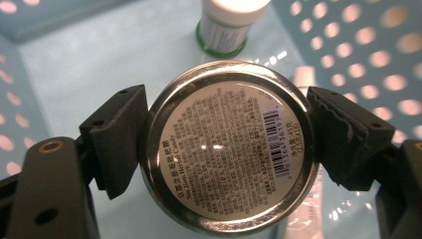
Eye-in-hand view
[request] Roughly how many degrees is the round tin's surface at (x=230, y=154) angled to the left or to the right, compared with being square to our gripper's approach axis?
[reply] 3° right
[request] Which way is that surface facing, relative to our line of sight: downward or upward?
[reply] Down
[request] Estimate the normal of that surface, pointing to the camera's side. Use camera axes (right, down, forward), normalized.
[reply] x=0.05, y=0.11, z=-0.99
